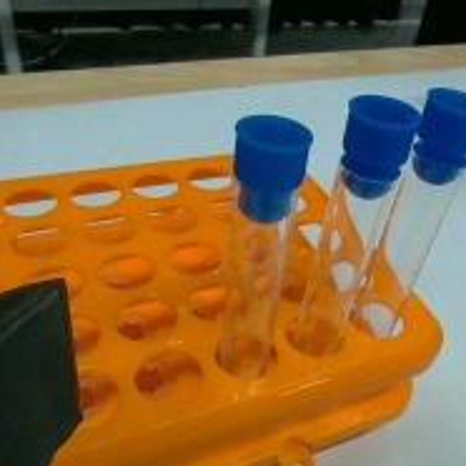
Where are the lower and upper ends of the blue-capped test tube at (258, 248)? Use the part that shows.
(240, 377) and (277, 116)
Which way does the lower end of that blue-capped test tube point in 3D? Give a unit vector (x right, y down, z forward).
[-0.08, 0.79, 0.61]
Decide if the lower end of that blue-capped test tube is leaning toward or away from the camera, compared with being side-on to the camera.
Away from the camera
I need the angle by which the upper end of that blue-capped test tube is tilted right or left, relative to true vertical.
0°
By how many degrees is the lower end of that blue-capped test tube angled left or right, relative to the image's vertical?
8° left
